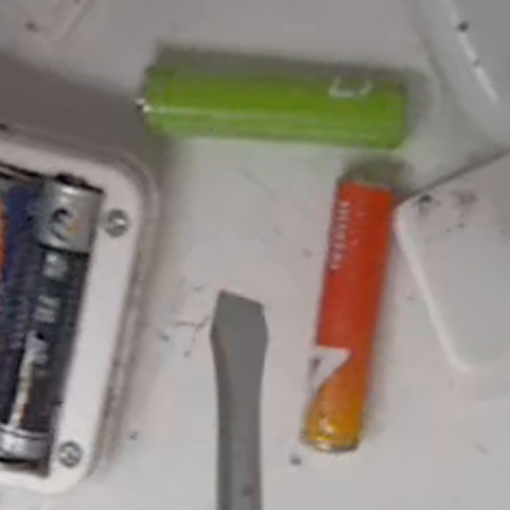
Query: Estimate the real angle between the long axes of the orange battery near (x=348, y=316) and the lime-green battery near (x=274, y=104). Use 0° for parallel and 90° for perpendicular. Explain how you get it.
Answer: Ends: lower (x=329, y=451); upper (x=368, y=177)
Axis, upper to lower (right, down, forward): [-0.14, 0.99, -0.03]
Other ends: right (x=409, y=113); left (x=139, y=94)
Other axis, left to right: [1.00, 0.07, 0.00]
Result: 86 deg
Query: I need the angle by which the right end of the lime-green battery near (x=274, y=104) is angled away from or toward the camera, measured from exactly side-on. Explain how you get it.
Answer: Ends: right (x=409, y=113); left (x=139, y=94)
Axis, left to right (right, down, forward): [1.00, 0.07, 0.00]
Result: 0 deg
